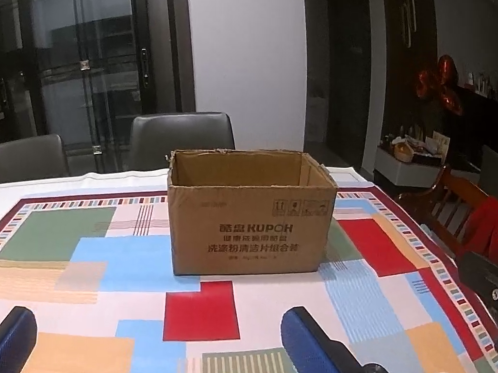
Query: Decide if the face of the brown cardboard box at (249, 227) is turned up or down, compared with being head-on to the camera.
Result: Down
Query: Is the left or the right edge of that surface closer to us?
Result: Left
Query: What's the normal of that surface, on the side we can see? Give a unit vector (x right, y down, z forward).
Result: x=0.15, y=0.44, z=-0.88
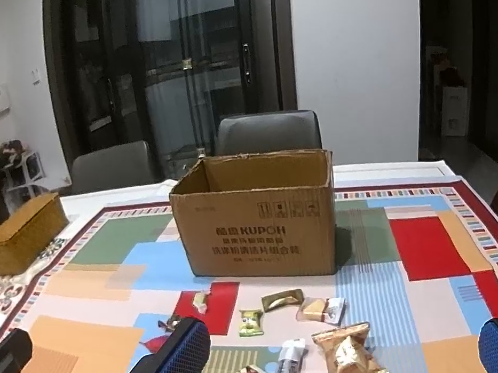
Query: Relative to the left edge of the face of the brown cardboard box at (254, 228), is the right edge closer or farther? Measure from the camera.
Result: Closer
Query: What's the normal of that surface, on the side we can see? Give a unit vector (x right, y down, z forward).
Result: x=-0.24, y=0.44, z=-0.86
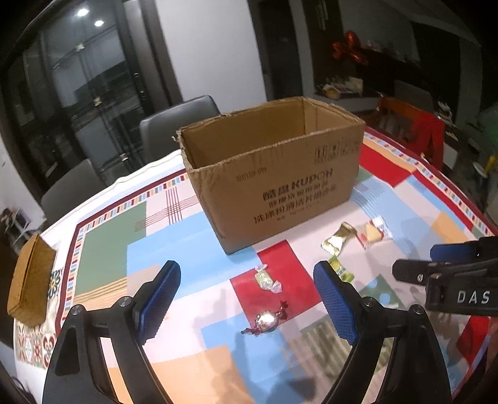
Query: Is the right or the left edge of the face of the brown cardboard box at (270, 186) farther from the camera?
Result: Right
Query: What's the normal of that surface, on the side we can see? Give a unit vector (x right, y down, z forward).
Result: x=0.35, y=0.62, z=-0.70
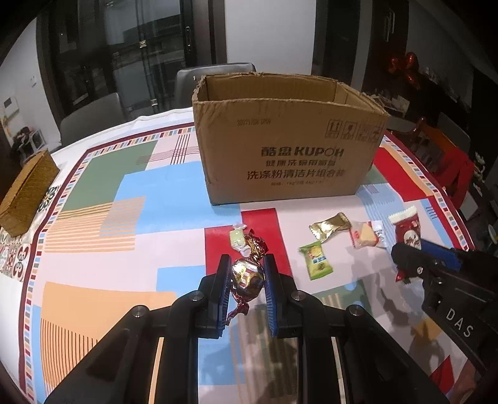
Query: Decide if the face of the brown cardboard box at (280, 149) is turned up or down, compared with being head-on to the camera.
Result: Down
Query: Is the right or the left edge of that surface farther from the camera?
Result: Right
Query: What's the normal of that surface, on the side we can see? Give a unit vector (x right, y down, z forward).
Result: x=0.10, y=0.76, z=-0.64
